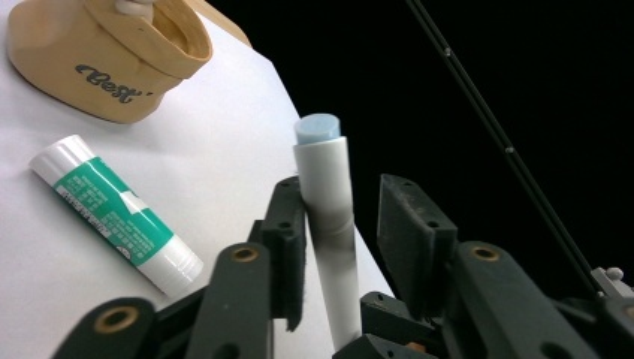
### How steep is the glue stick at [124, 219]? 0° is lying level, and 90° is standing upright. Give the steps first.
Ends: right [190, 282]; left [48, 147]
Axis, left to right (right, down, forward): (0.59, 0.76, 0.28)
Up: (0.81, -0.49, -0.33)
Result: 1 degree

